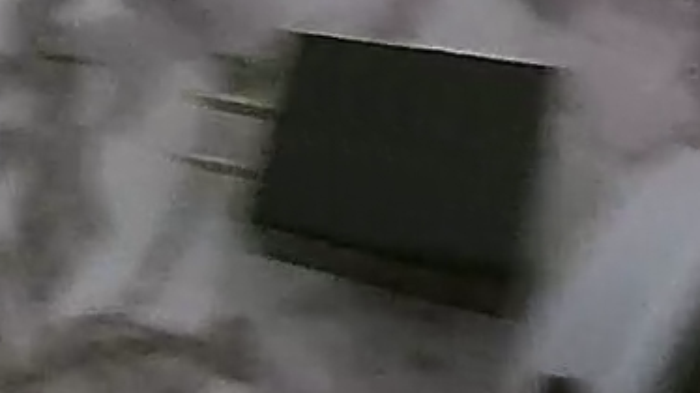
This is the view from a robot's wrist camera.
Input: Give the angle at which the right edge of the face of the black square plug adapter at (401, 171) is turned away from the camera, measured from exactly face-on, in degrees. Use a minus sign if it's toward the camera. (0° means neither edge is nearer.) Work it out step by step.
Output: Normal (right, down, forward): [-0.11, -0.33, -0.94]
Result: -4
